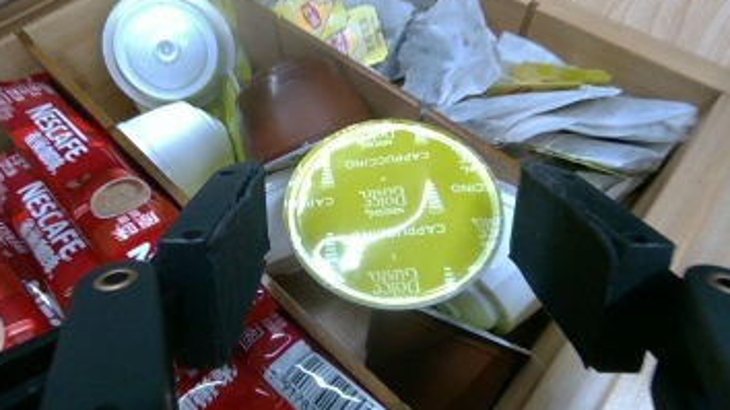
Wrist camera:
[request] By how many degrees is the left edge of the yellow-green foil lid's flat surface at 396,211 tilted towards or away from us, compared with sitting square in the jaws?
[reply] 4 degrees away
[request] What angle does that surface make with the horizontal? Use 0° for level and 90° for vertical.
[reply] 2 degrees
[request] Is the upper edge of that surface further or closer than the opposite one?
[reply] further
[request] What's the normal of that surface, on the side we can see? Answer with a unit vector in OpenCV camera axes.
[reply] [-0.03, -0.51, -0.86]
